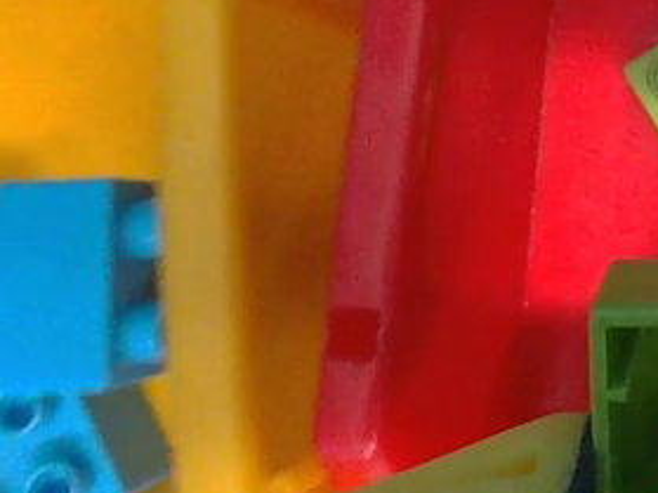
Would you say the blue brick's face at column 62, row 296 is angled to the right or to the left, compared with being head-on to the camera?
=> left
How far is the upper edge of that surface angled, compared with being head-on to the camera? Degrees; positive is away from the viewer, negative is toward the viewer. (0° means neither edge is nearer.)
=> -4
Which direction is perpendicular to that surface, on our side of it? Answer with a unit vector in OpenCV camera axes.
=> [-0.38, 0.03, -0.93]
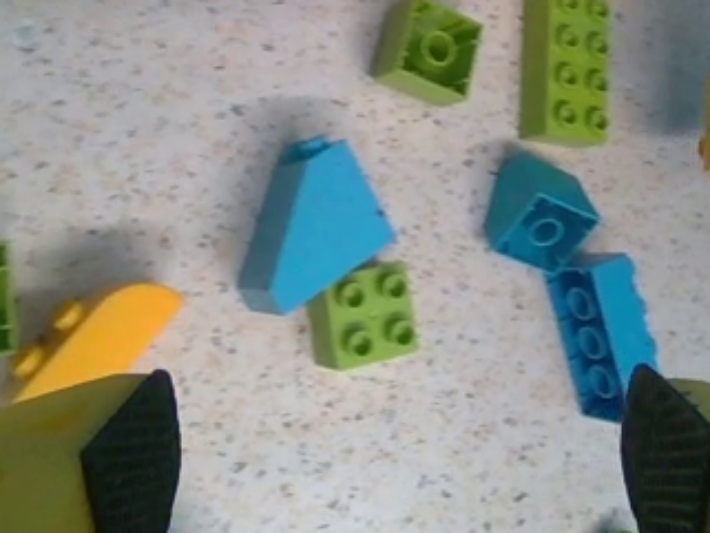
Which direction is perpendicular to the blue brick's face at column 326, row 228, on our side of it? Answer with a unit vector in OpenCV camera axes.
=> [0.43, 0.01, -0.90]
